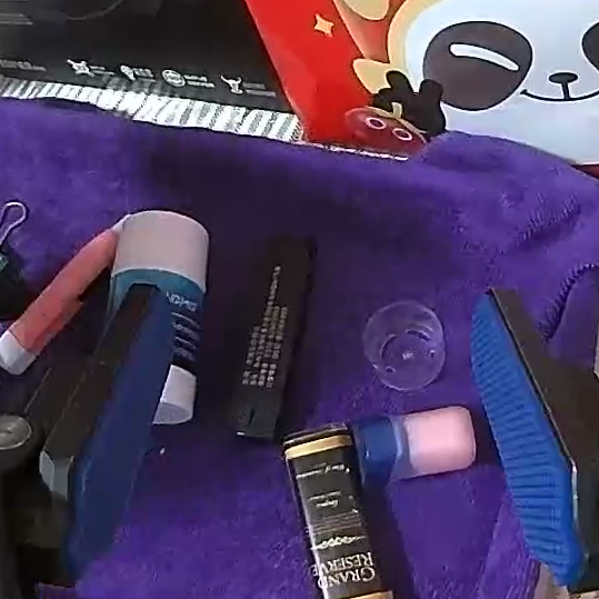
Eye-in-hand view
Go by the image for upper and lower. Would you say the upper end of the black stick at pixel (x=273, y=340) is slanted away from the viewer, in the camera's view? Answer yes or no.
Yes
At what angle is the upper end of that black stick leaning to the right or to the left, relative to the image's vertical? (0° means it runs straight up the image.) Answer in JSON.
{"direction": "right", "degrees": 14}
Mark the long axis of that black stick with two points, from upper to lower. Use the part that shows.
(x=298, y=241) and (x=248, y=439)
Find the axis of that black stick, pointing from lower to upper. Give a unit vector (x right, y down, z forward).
[0.22, -0.90, 0.37]
